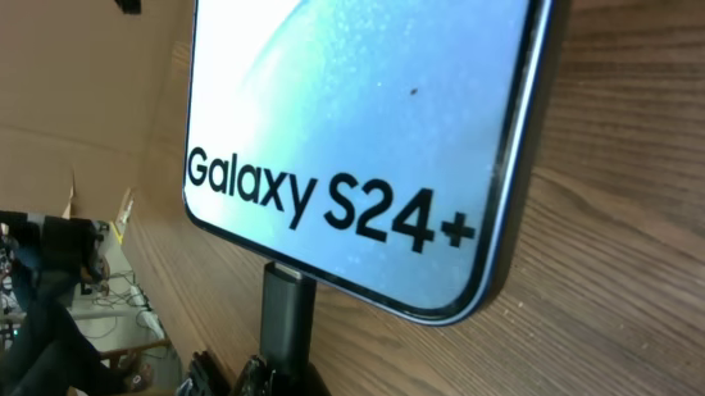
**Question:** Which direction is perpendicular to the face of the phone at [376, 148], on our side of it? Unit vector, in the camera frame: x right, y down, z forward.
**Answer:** [-0.52, 0.00, -0.85]

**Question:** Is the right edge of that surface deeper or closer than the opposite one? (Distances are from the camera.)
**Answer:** closer

